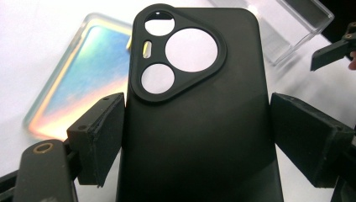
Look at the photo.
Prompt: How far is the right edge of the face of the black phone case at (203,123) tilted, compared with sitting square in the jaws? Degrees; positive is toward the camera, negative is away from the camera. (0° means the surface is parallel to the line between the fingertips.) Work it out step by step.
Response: Normal (right, down, forward): [-0.03, -0.22, -0.98]
Line between the fingertips: [1.00, 0.00, 0.00]
Result: 2

